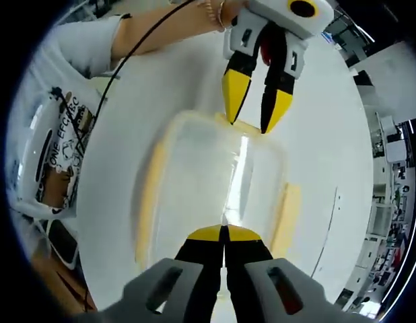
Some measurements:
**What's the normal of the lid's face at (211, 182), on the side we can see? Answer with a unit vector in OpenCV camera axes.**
(0.21, -0.13, -0.97)

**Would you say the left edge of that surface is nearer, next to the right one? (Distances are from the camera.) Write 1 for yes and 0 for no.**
1

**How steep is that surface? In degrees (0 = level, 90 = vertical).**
0 deg

